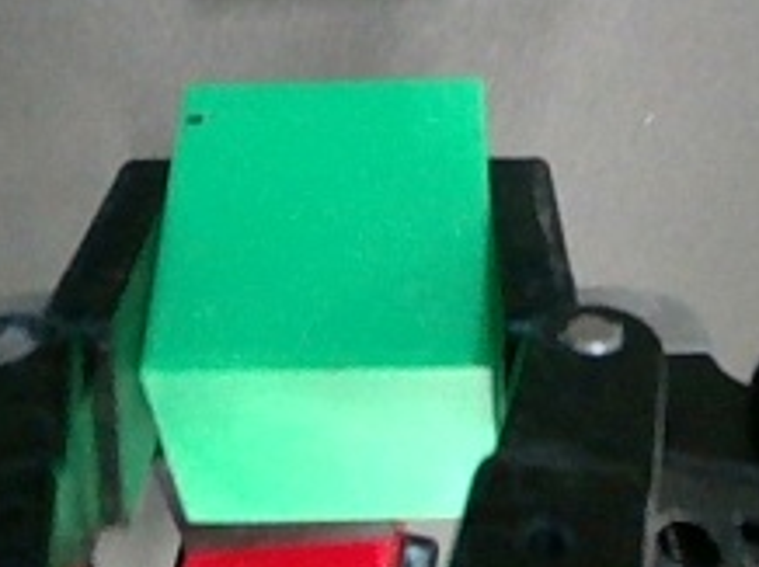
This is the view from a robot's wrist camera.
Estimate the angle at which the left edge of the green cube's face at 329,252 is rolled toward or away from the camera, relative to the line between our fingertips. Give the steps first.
Normal (right, down, forward): (-0.04, -0.54, -0.84)
Line between the fingertips: (1.00, -0.01, -0.04)
Result: 0 degrees.
